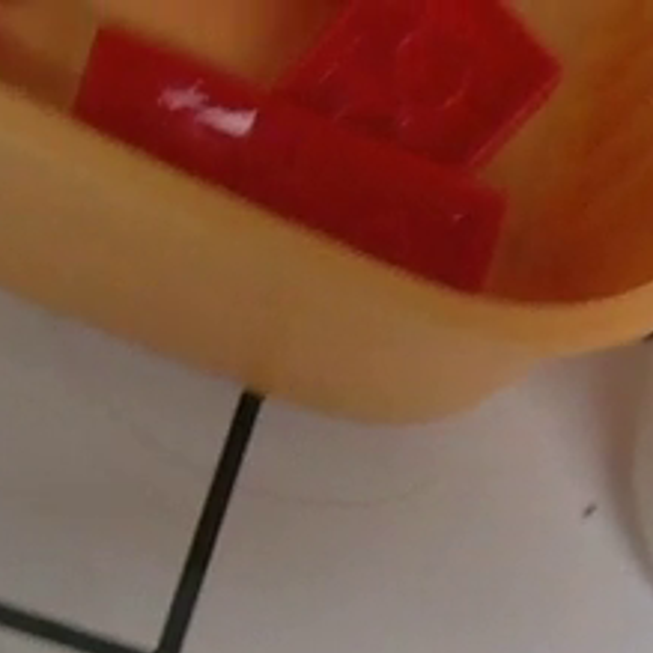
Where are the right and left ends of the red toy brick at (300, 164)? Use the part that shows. (493, 255) and (86, 63)
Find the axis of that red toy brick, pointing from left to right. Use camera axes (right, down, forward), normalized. x=0.92, y=0.35, z=0.18
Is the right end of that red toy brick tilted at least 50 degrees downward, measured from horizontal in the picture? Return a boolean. false
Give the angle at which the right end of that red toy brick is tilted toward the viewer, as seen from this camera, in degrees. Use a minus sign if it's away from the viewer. -7
